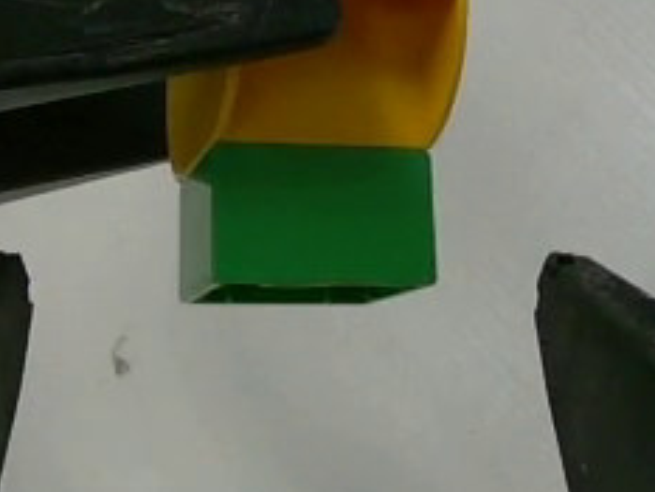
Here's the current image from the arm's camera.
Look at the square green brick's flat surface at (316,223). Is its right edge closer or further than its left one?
further

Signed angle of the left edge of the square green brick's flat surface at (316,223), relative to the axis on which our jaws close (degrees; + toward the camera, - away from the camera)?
9

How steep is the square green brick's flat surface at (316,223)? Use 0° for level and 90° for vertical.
40°

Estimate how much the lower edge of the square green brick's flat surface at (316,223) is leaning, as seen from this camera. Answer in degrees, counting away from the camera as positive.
0

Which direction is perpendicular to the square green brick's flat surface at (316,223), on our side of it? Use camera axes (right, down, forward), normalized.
x=0.18, y=0.02, z=-0.98

